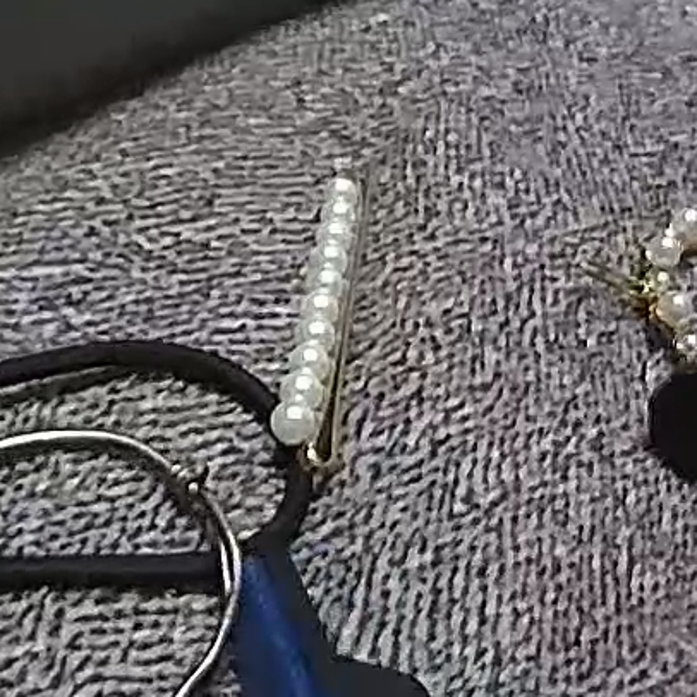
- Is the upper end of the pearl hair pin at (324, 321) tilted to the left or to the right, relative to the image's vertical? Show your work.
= Ends: upper (347, 174); lower (296, 467)
Result: right
